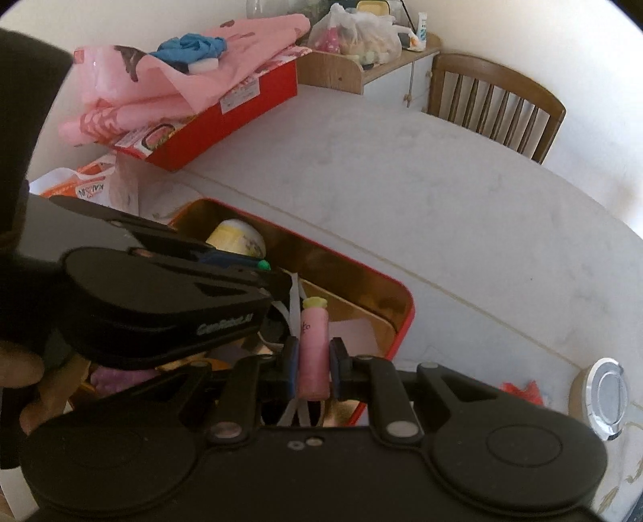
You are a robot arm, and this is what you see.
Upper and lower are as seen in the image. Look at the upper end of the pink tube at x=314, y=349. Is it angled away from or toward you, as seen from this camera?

away

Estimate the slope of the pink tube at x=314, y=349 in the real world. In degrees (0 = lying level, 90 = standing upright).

19°

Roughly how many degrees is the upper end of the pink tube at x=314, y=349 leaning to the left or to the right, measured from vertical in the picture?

0°

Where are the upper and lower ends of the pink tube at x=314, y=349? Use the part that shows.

x=313, y=297 and x=314, y=400

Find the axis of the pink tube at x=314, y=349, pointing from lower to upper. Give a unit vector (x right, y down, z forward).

x=-0.02, y=-0.57, z=0.82

